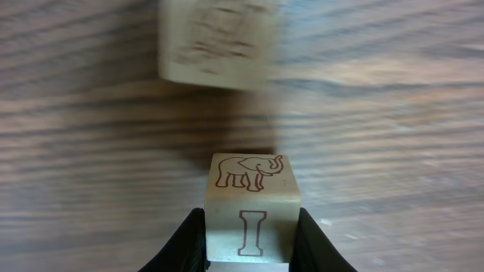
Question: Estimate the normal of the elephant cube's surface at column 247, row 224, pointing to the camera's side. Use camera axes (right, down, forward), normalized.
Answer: x=0.00, y=0.30, z=-0.96

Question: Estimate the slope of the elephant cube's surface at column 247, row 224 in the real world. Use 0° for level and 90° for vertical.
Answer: 7°

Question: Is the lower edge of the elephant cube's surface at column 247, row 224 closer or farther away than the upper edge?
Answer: farther away

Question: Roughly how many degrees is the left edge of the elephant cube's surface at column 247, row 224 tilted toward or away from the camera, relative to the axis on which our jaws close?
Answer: 0°

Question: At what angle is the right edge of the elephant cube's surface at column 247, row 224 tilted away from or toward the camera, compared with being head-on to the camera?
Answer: away by 2°

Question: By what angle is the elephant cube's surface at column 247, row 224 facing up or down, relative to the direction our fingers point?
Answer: up by 9°

